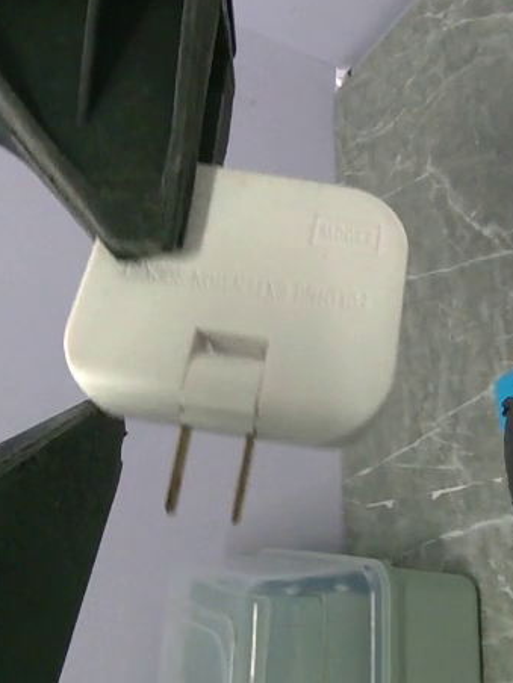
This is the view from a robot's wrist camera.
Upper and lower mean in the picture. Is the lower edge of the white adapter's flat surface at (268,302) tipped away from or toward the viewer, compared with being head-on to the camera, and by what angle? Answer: 22 deg toward the viewer
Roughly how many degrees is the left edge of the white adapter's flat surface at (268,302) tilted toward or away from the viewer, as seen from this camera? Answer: 2 deg away from the viewer
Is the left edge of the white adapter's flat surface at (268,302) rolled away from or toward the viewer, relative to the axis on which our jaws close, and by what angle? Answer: 4 deg toward the viewer
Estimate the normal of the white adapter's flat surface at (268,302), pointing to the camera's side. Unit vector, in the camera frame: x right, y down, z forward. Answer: [-0.05, -0.32, -0.95]
